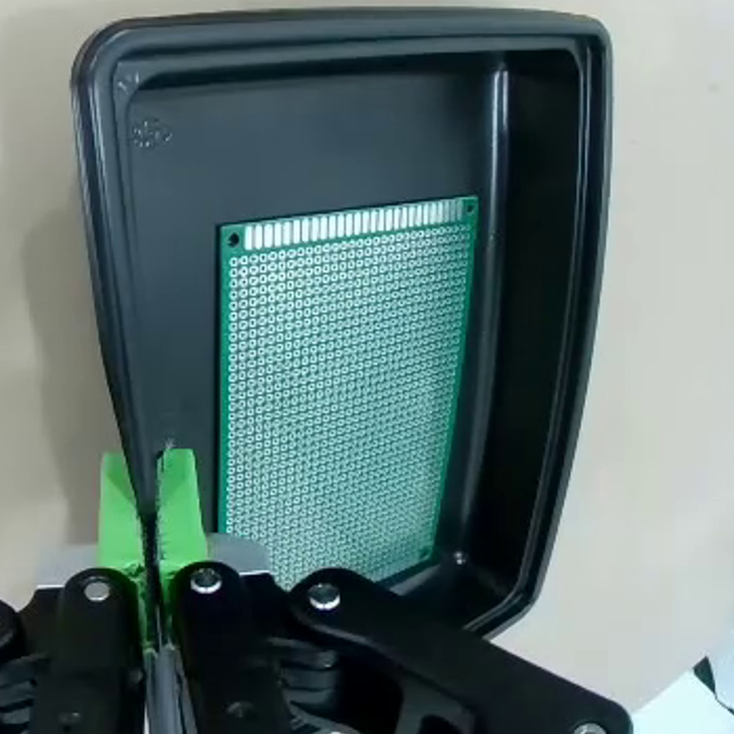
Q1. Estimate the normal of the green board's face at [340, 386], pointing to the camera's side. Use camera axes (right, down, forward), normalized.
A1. (0.57, 0.37, -0.73)

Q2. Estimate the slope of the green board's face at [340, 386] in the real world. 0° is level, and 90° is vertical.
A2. 2 degrees

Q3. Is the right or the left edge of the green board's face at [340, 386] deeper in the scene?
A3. right

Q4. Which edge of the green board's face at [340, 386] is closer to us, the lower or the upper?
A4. upper

